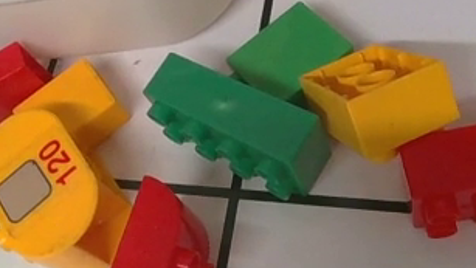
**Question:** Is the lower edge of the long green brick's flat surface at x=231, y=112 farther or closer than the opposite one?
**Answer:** closer

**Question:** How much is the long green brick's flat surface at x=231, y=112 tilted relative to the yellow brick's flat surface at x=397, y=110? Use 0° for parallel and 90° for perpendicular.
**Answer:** 43°

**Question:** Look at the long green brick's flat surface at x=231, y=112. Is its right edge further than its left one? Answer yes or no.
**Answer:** no

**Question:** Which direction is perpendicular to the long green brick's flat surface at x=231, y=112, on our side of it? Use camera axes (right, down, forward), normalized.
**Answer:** (-0.27, -0.41, -0.87)

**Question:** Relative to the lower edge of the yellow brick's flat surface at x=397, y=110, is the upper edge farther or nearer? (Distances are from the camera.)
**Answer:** nearer

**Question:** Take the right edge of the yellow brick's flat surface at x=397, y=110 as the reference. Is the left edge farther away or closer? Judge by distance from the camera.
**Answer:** closer

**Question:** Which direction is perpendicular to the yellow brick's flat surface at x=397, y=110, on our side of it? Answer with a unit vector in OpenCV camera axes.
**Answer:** (0.14, 0.20, -0.97)

